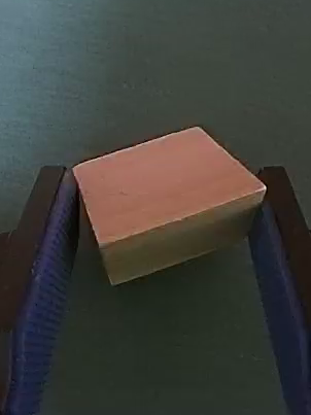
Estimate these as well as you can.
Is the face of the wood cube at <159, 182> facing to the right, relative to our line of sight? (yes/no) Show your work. Normal (right, down, forward): x=-0.15, y=-0.75, z=-0.65
Result: no
